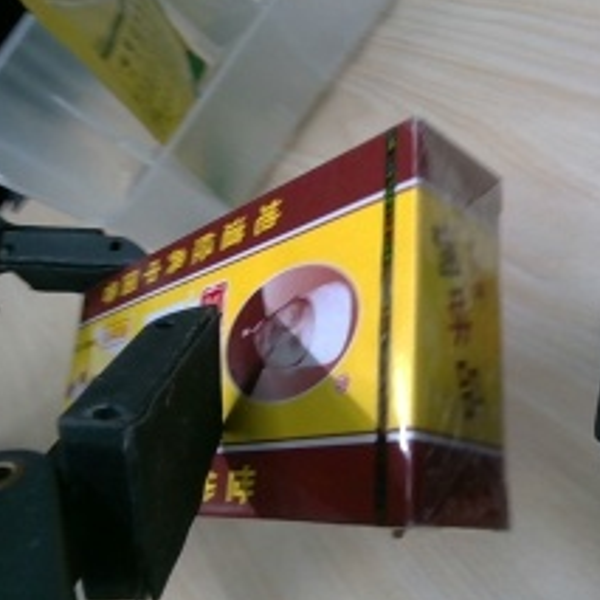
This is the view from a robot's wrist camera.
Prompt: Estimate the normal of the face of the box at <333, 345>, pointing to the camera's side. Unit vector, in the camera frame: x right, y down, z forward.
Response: (-0.73, -0.24, -0.64)

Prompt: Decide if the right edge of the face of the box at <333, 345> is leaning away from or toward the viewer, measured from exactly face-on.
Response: Toward the viewer

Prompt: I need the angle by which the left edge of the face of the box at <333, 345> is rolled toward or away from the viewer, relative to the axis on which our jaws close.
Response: 42° away from the viewer

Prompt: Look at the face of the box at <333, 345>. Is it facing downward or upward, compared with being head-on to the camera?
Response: Upward

